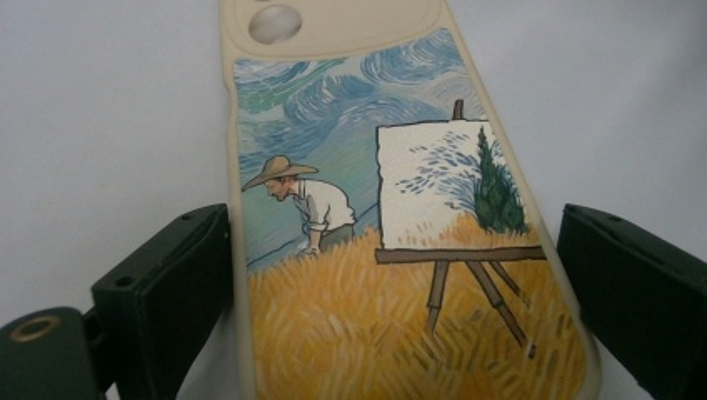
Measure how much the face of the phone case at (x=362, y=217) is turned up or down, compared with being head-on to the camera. Up by 26°.
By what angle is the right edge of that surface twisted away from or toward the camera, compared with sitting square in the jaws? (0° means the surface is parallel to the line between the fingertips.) Toward by 3°.
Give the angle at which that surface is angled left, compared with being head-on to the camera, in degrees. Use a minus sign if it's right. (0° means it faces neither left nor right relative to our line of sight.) 2
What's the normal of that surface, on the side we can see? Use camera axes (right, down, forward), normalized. x=-0.05, y=-0.48, z=-0.87
